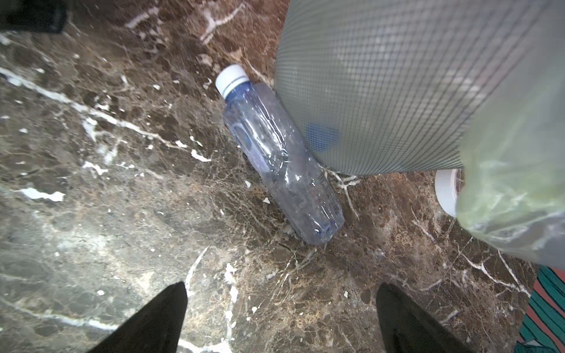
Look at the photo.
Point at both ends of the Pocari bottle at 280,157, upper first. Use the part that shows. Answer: 229,65 and 328,241
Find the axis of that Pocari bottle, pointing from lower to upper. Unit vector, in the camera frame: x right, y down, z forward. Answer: (-0.52, -0.85, -0.06)
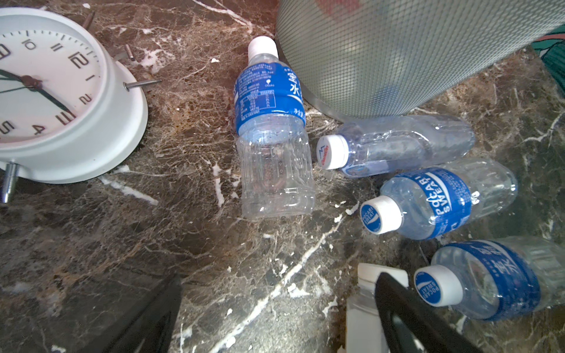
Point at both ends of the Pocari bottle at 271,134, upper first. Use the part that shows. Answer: 256,37 and 285,217
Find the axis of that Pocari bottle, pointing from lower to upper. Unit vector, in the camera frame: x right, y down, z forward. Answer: (-0.17, -0.98, 0.11)
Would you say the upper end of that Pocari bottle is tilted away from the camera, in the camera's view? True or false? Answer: True.
